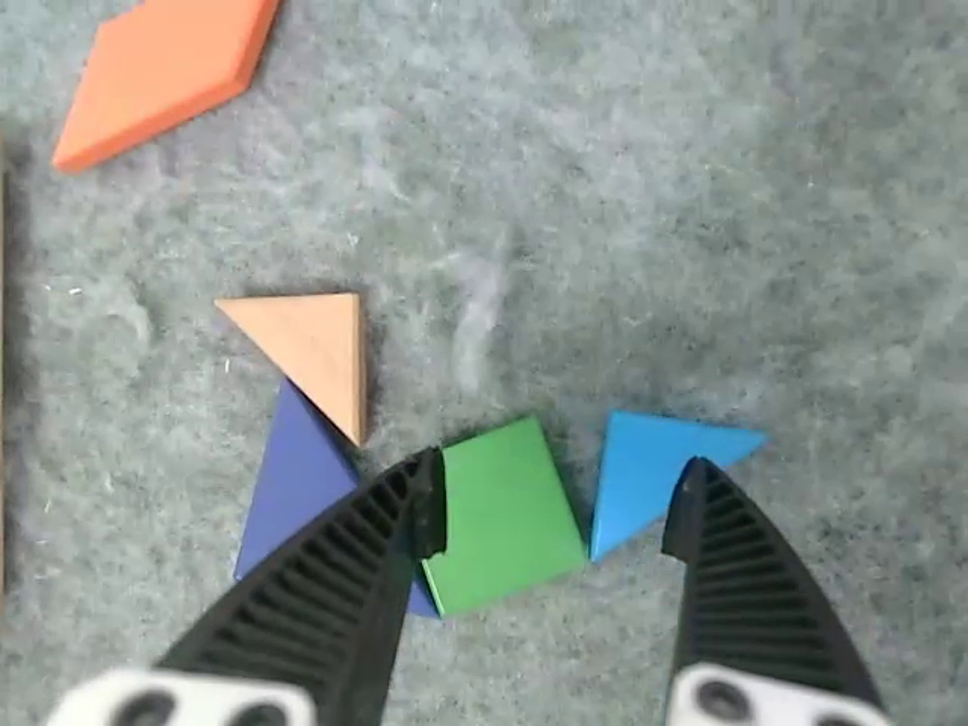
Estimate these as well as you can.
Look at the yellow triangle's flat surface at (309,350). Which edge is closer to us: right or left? The right edge.
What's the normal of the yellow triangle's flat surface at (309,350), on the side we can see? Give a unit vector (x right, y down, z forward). x=-0.09, y=0.01, z=-1.00
